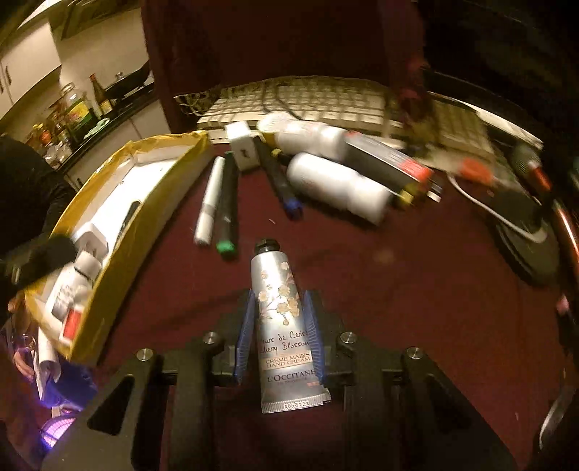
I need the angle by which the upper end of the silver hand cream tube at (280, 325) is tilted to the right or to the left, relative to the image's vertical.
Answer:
10° left
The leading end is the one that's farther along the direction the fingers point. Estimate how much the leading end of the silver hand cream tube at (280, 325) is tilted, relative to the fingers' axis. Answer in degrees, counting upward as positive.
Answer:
31
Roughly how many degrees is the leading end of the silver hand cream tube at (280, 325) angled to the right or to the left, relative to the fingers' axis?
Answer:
10° left
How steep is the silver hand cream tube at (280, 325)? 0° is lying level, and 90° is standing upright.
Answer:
5°
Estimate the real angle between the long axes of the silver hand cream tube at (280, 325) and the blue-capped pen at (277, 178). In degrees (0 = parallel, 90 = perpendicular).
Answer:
10°
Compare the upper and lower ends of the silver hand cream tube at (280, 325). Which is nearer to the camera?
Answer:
lower
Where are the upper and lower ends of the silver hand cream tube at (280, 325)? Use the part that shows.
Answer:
(266, 238) and (295, 411)
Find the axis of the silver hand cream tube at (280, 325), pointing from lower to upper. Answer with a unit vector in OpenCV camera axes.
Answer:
(-0.18, -0.71, 0.69)
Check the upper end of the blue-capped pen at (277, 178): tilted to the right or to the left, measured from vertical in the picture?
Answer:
left
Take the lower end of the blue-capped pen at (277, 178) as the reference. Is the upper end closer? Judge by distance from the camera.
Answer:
no
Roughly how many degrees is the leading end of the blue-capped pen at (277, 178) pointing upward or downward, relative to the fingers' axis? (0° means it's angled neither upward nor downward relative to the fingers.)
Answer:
36° up
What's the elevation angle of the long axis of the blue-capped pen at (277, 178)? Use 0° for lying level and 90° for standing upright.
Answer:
2°
